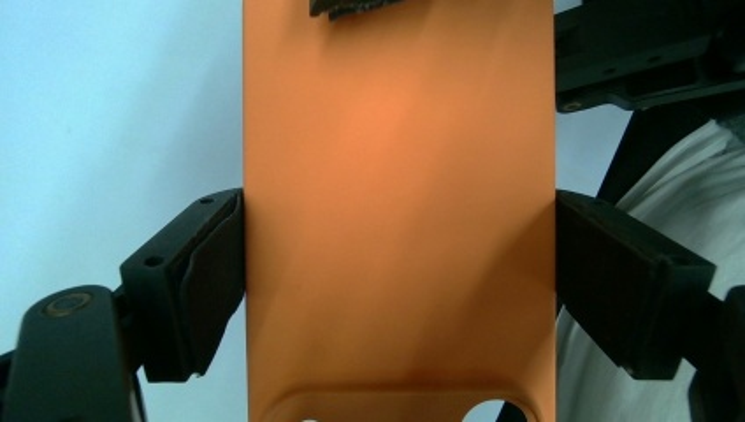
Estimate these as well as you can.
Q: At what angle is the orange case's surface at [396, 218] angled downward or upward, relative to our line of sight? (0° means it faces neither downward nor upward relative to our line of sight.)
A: down by 2°
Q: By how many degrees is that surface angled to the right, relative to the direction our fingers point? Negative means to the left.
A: 2
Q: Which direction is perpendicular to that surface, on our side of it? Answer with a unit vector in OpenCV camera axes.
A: (0.04, 0.02, -1.00)
